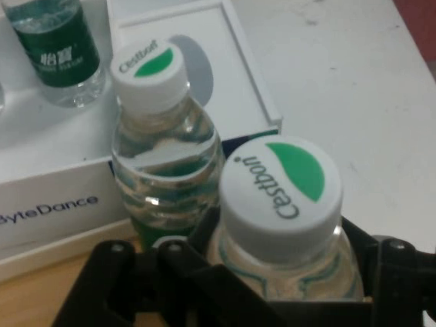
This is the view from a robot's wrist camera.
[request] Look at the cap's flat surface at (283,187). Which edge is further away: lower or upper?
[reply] upper
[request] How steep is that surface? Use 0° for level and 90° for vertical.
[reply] 6°
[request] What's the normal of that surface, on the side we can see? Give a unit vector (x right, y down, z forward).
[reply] [-0.10, -0.66, -0.74]
